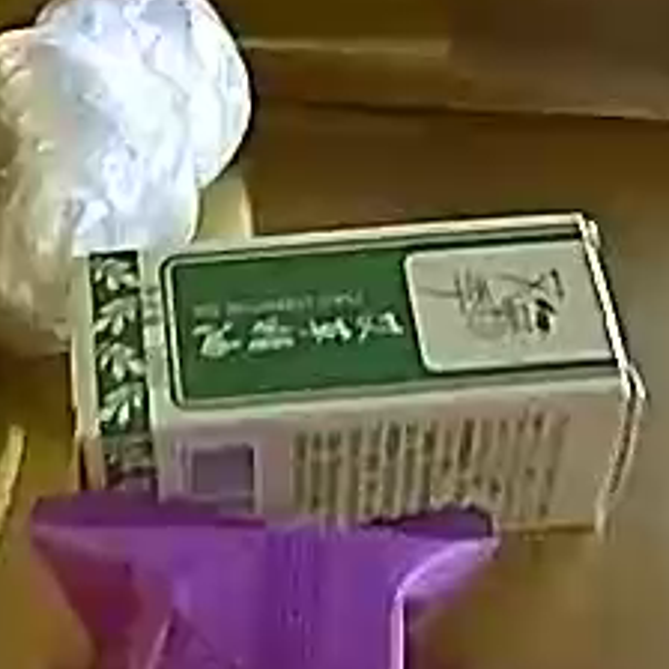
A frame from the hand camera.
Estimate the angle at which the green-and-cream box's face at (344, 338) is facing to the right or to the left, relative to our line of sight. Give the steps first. Normal (right, down, forward): [0.04, -0.64, -0.77]
Result: right by 3 degrees
